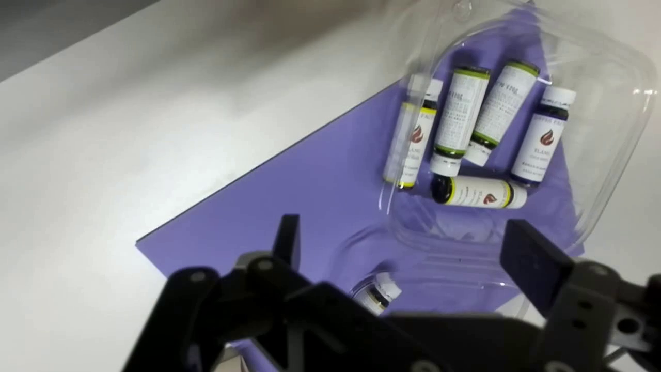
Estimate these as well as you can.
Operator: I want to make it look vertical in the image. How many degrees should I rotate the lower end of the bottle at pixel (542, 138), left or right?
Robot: Turn it right by 20°.
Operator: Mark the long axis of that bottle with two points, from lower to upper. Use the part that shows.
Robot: (524, 185) and (560, 87)
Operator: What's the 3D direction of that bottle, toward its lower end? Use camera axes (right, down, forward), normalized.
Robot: x=-0.20, y=0.94, z=0.29
